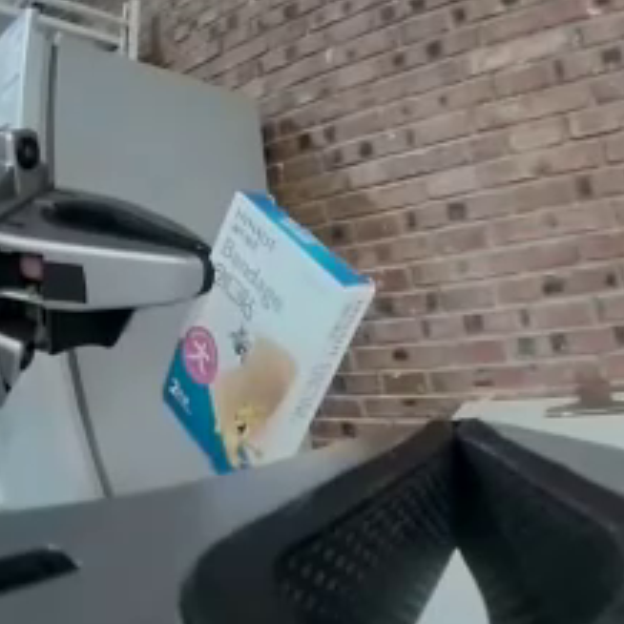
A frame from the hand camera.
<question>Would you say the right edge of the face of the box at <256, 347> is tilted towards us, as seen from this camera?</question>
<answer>Yep.</answer>
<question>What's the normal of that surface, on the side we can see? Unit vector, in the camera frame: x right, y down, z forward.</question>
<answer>[-0.65, 0.05, -0.75]</answer>
